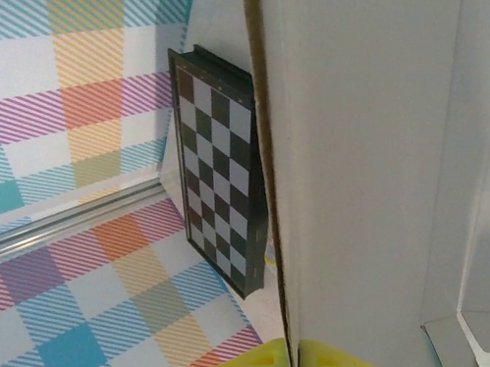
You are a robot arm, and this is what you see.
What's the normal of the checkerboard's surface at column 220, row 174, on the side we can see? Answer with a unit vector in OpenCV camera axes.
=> [-0.79, 0.34, -0.51]
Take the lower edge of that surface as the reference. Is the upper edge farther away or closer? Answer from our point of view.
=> closer
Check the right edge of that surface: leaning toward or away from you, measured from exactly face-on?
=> toward
